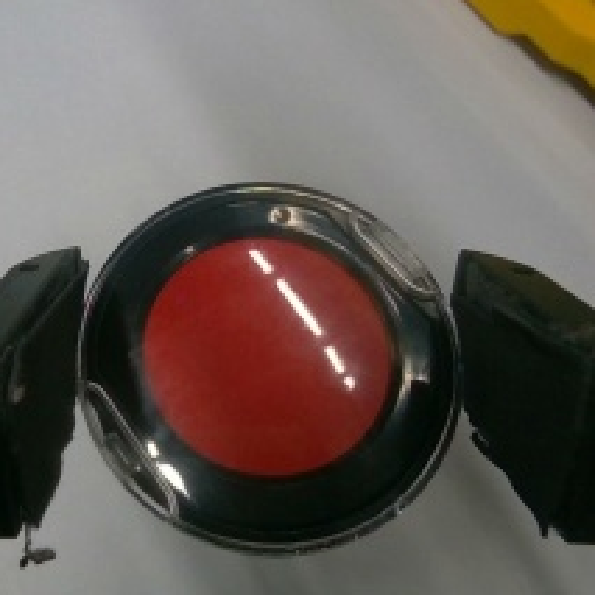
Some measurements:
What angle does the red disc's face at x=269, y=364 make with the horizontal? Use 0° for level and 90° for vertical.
4°

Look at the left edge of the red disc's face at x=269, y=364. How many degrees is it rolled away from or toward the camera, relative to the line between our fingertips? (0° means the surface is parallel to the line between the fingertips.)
2° away from the camera

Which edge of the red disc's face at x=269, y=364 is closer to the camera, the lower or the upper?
the lower edge

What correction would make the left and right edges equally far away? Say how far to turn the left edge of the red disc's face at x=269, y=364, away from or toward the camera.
turn it 4° away from the camera

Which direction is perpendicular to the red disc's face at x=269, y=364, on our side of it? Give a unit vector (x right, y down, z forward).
x=0.11, y=-0.42, z=-0.90

